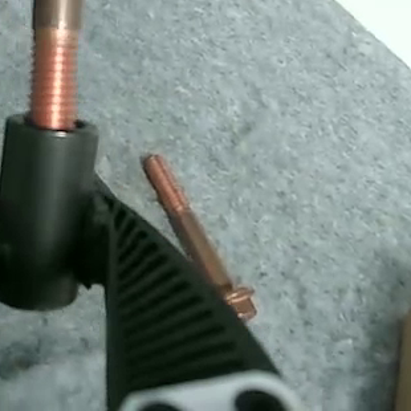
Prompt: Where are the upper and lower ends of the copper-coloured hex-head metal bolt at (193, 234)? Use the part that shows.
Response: (146, 156) and (246, 321)

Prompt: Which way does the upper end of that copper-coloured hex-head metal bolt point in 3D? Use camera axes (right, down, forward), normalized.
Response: (-0.50, -0.80, 0.33)

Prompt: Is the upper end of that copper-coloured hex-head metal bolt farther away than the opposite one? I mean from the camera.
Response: yes

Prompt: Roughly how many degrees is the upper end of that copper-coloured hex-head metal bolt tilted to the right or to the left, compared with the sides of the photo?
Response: to the left by 31°

